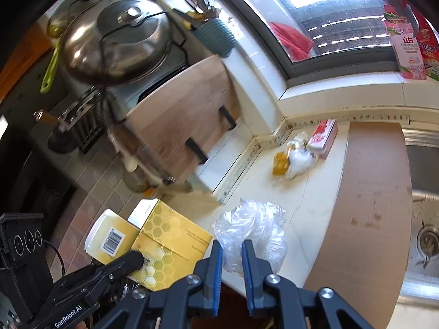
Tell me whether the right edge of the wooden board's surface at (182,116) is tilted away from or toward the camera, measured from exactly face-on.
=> Away.
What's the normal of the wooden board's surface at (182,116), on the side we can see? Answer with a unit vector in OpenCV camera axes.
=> [0.76, 0.21, -0.62]
